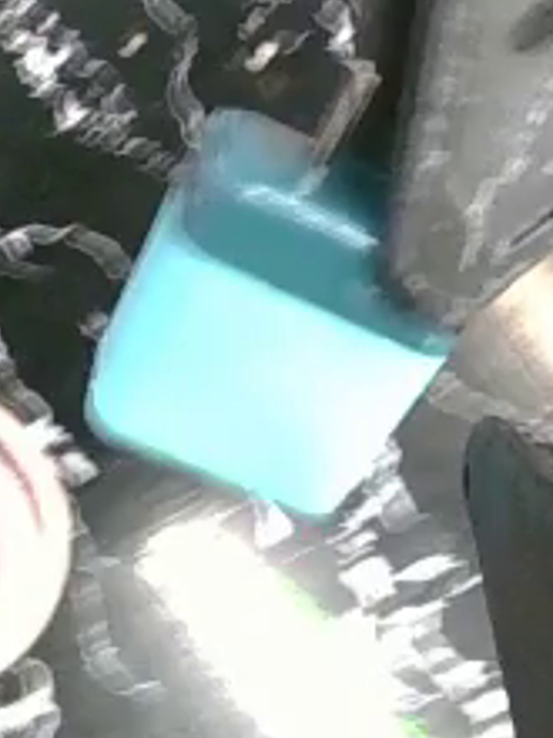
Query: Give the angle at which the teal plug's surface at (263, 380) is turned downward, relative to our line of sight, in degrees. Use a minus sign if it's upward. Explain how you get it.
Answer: Normal (right, down, forward): x=-0.10, y=0.55, z=-0.83
Result: 34
